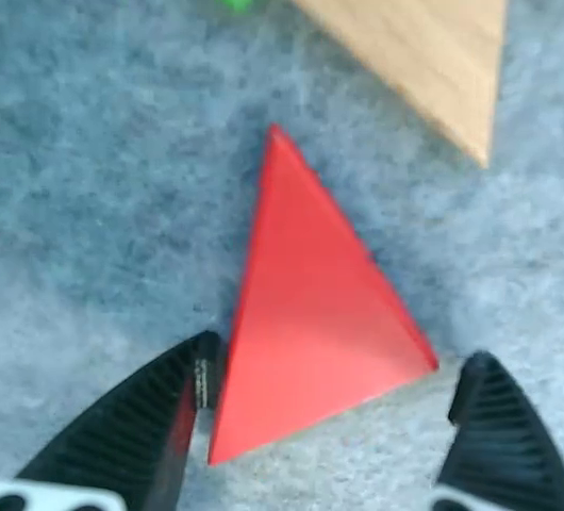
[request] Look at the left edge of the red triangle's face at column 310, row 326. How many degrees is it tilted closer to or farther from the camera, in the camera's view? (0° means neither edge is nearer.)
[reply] 3 degrees closer to the camera.
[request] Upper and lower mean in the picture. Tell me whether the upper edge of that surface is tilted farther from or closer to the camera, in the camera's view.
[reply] Closer to the camera.
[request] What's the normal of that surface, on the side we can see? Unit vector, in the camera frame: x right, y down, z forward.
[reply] x=0.00, y=0.47, z=-0.88
